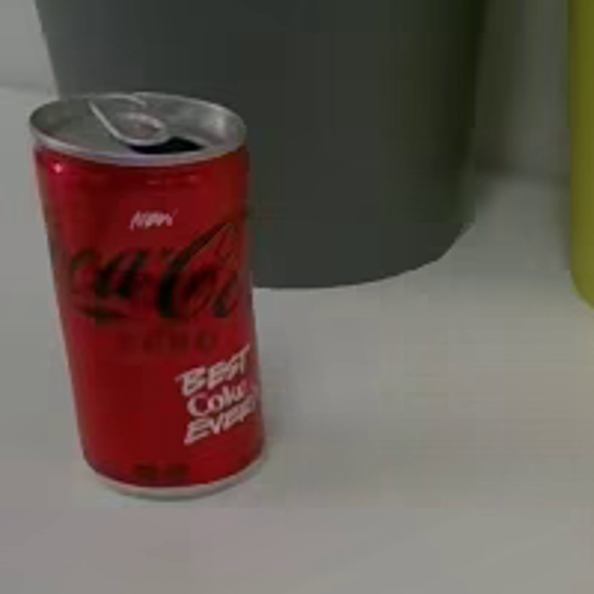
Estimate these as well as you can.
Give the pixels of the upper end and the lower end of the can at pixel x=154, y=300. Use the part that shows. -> x=133, y=92 and x=174, y=497
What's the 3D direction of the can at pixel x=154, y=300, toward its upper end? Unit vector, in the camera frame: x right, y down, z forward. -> (0.00, -0.91, -0.41)
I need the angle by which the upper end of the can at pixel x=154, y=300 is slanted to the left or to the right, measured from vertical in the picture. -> To the left by 6°.
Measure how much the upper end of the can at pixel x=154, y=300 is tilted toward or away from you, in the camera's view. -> Toward me by 25°.
